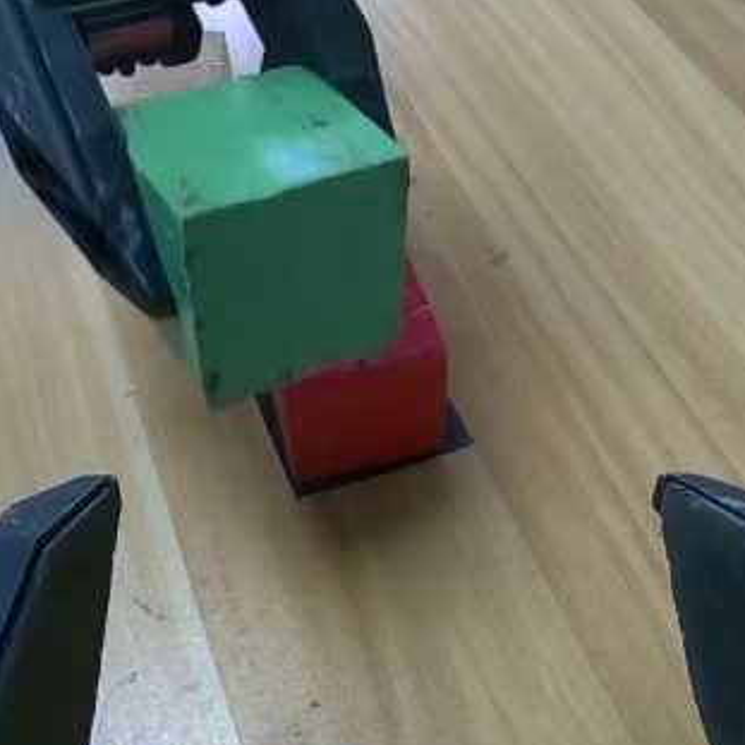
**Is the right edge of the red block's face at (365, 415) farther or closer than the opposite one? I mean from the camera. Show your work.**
Normal (right, down, forward): (0.26, 0.70, -0.67)
Result: Farther

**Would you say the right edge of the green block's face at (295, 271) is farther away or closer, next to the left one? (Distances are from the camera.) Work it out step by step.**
Normal (right, down, forward): (0.43, 0.57, -0.70)
Result: Farther away

